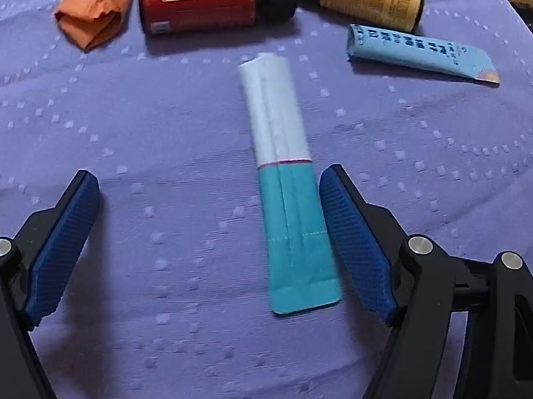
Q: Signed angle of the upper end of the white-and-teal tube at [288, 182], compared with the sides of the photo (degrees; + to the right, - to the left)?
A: -9
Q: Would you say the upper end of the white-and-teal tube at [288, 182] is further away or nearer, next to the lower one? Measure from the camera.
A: further away
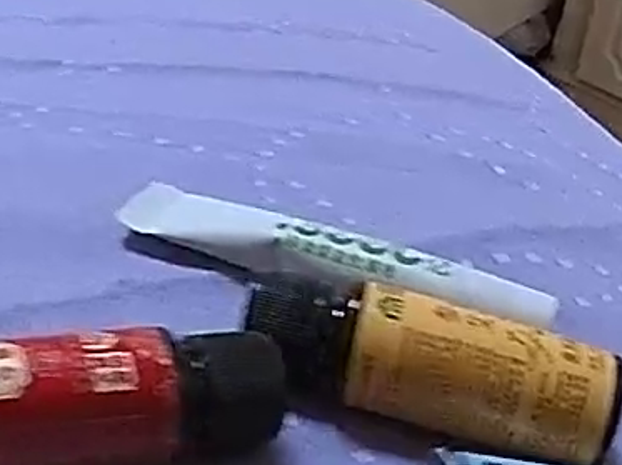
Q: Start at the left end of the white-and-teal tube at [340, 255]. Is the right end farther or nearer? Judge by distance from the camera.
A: nearer
